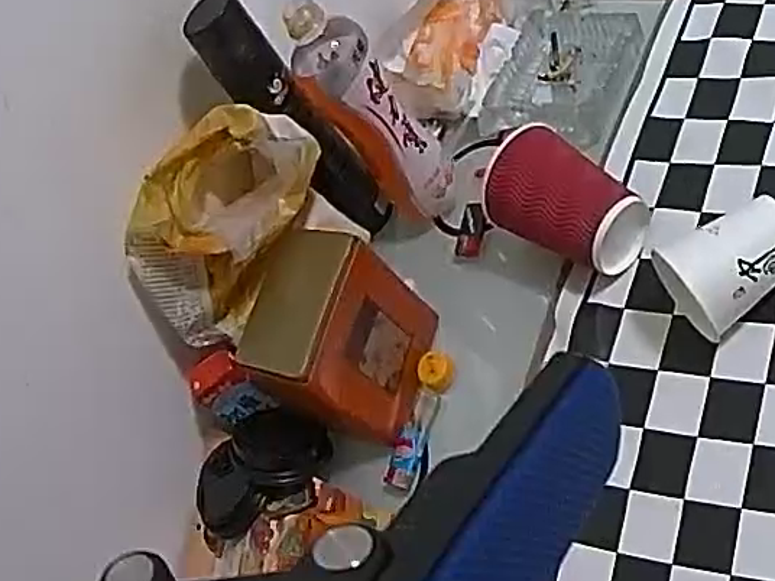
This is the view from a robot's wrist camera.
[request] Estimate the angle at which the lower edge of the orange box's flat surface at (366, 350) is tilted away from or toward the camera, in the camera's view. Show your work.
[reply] Normal (right, down, forward): x=0.74, y=0.06, z=-0.67
Result: Away by 7 degrees.
